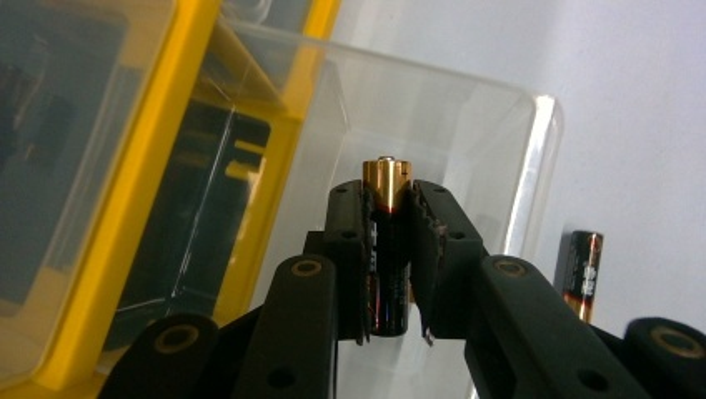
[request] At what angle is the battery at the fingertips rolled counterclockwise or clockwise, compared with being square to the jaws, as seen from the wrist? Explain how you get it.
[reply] Ends: upper (390, 157); lower (388, 335)
Axis, lower to upper (right, down, forward): [0.03, -0.98, 0.20]
Fingers: [0.00, -0.30, 0.95]
Result: 2° clockwise
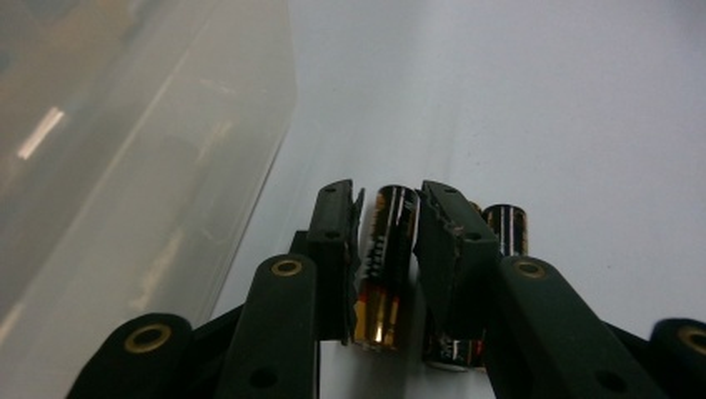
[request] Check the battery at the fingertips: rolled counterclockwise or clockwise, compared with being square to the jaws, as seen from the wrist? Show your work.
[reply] Ends: upper (400, 186); lower (372, 349)
Axis, lower to upper (right, down, forward): [0.20, -0.89, 0.40]
Fingers: [0.00, -0.30, 0.95]
Result: clockwise
